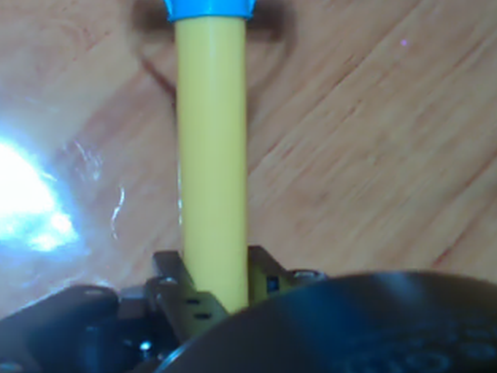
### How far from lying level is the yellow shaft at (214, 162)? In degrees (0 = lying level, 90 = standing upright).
8 degrees.

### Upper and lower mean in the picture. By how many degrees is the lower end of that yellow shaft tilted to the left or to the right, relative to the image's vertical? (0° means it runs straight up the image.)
Right by 1 degree.

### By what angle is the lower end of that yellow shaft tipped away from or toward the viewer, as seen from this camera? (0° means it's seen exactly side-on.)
0 degrees.

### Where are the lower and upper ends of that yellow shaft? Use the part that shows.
(216, 311) and (212, 17)

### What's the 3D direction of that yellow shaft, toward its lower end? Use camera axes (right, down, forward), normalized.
(0.01, 1.00, 0.03)

